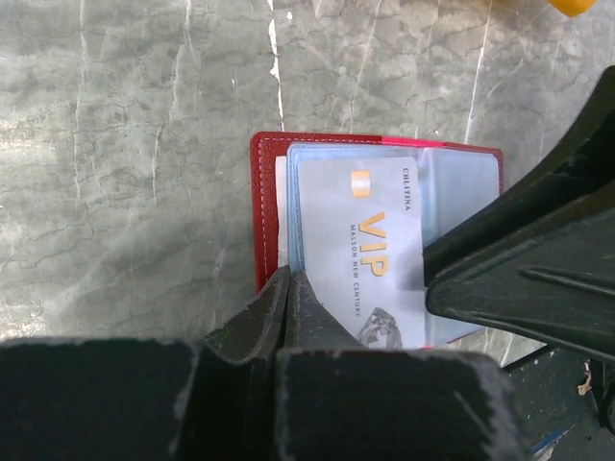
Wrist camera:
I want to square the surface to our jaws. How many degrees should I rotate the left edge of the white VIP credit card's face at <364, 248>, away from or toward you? turn it away from me by 16 degrees
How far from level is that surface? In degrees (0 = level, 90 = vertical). 15 degrees
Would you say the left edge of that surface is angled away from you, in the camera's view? nope
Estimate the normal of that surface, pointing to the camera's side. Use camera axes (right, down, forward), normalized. x=0.27, y=0.05, z=-0.96
